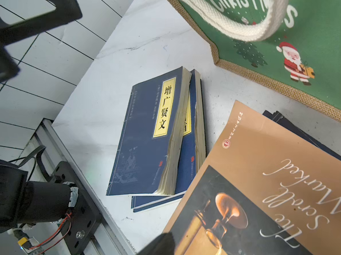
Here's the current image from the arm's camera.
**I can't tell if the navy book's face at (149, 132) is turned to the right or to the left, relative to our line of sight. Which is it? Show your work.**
Normal (right, down, forward): [-0.75, -0.33, -0.57]
Result: To the left.

